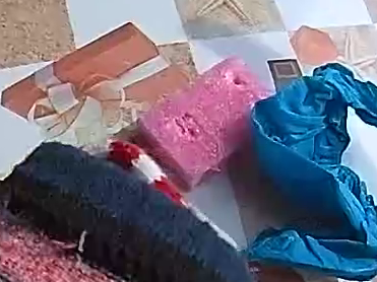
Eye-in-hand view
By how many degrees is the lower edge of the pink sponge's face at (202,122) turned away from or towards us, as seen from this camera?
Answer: 25 degrees towards us
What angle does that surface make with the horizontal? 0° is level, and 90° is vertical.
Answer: 2 degrees
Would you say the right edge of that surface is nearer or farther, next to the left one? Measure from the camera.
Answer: farther
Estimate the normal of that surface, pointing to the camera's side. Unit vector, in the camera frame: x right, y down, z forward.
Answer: (0.15, -0.39, -0.91)
